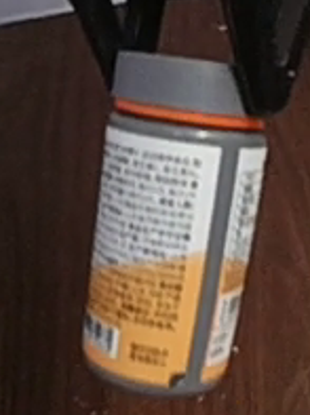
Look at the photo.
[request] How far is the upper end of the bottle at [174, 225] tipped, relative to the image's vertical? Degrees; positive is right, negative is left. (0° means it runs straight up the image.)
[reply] 5
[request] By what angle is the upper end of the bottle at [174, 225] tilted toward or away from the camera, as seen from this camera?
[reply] 14° toward the camera
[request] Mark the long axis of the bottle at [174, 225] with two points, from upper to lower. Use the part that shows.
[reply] [186, 55] and [156, 394]
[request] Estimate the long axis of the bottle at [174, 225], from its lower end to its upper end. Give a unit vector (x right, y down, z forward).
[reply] [0.08, -0.97, -0.21]
